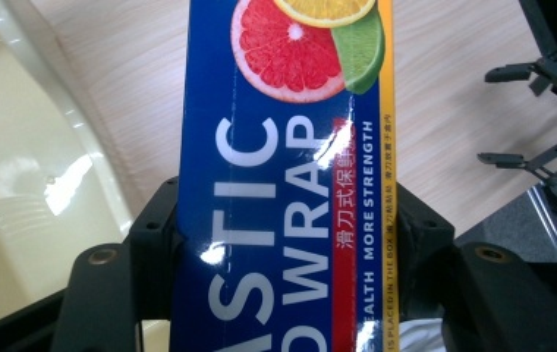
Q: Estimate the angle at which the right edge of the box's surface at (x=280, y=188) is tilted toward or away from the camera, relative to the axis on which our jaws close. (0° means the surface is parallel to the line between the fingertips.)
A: Away from the camera by 1°.
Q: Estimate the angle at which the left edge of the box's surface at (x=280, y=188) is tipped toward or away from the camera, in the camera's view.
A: Toward the camera by 7°.
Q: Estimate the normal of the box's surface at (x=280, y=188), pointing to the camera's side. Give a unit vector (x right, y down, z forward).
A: (0.11, -0.12, -0.99)
